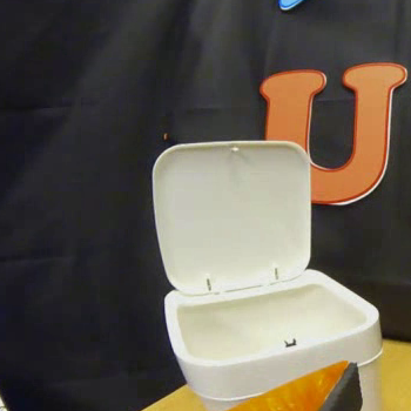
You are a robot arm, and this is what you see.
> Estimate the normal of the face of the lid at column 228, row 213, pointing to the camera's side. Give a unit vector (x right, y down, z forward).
(0.16, 0.23, -0.96)
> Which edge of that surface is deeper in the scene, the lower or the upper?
lower
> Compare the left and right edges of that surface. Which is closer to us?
left
